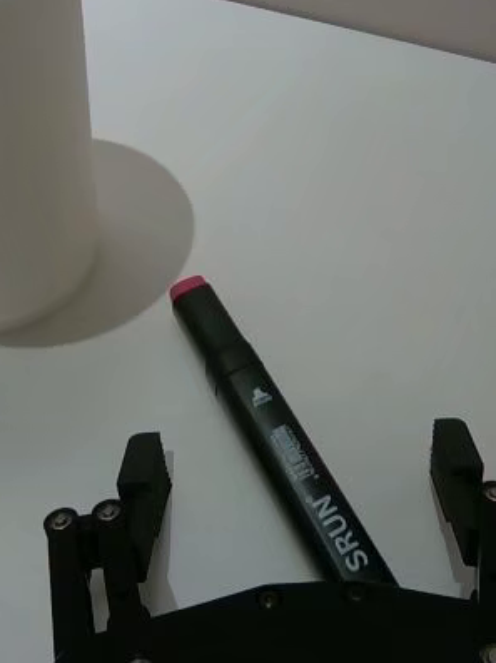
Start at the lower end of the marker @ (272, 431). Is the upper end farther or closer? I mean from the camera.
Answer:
Farther.
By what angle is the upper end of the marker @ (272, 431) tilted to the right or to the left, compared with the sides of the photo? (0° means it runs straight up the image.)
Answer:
Left by 30 degrees.
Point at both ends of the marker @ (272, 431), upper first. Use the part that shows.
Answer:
(183, 279) and (370, 600)
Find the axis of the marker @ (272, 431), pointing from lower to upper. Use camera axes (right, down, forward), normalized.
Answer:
(-0.47, -0.75, 0.47)
